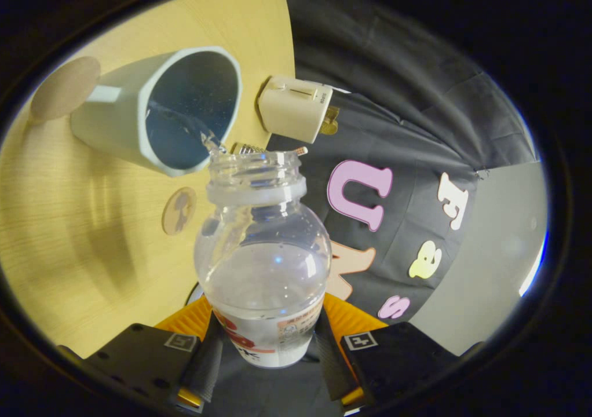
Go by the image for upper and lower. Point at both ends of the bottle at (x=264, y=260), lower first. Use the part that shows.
(x=280, y=367) and (x=253, y=149)
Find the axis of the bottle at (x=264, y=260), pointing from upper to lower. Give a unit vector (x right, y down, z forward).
x=0.08, y=1.00, z=0.03
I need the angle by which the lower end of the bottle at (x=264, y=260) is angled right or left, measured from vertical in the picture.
7 deg right.
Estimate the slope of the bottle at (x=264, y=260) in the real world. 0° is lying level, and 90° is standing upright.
24 deg.
